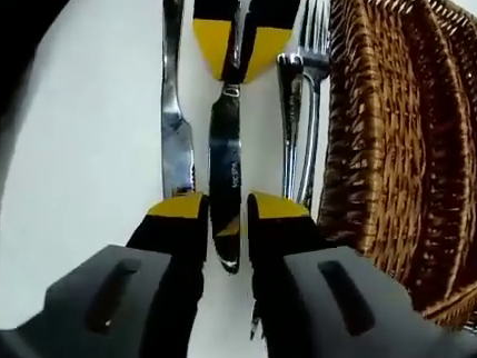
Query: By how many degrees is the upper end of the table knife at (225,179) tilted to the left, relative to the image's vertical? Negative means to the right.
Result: 1
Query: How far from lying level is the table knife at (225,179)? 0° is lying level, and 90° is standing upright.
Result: 1°.
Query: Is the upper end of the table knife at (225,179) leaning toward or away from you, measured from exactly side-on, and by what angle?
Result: Away from me by 7°.
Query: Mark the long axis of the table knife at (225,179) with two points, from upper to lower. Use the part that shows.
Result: (224,83) and (226,273)
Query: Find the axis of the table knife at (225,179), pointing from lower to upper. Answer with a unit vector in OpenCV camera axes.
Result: x=-0.02, y=-1.00, z=0.10
